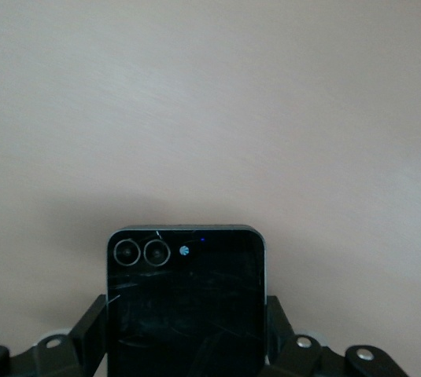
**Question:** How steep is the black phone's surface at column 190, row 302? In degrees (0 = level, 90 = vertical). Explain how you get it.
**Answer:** Normal (right, down, forward): [0.03, -0.01, -1.00]
Up: [0.09, 0.07, -0.99]
Result: 6 degrees

